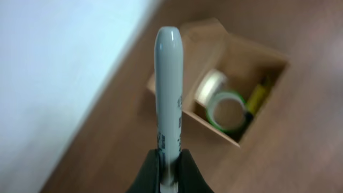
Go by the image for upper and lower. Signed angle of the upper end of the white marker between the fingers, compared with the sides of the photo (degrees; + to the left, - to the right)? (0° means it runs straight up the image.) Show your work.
Ends: upper (169,27); lower (169,192)
Result: 0
